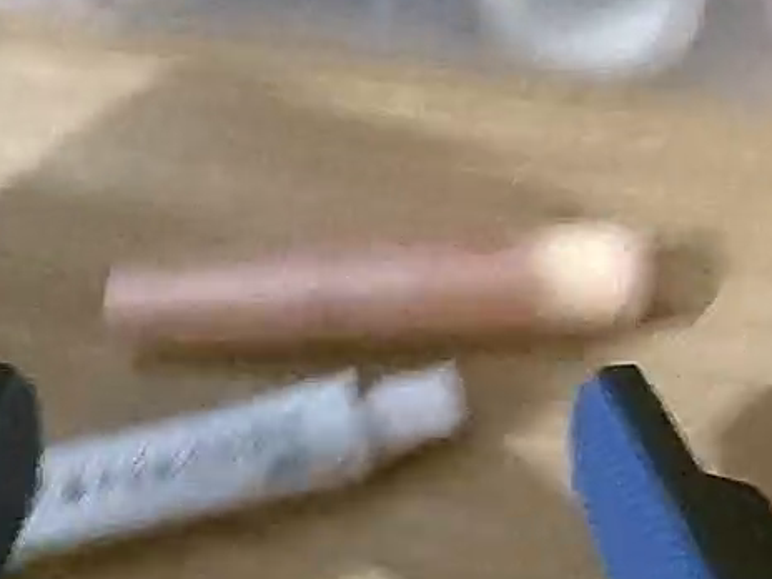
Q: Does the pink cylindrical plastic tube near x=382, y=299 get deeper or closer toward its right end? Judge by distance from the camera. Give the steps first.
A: Ends: right x=658, y=280; left x=105, y=309
Axis, left to right (right, down, forward): x=0.99, y=-0.05, z=-0.15
Result: closer
